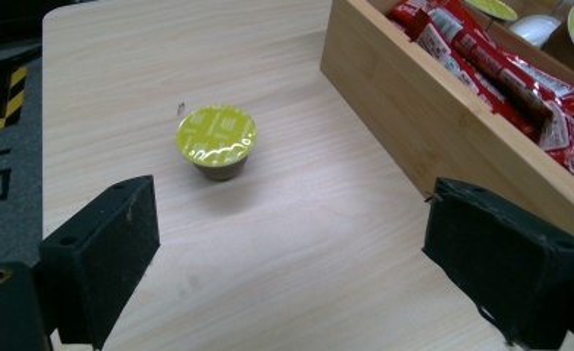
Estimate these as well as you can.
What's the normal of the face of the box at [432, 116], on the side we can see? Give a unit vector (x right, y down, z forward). [-0.90, 0.30, -0.32]
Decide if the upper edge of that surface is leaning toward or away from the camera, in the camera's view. toward
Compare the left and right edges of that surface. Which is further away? left
